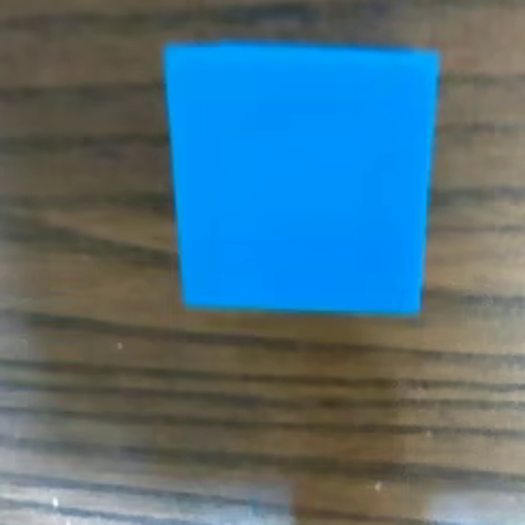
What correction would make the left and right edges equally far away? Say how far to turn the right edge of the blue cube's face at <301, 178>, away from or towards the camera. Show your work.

Normal (right, down, forward): (-0.12, 0.25, -0.96)
Result: turn it away from the camera by 4 degrees

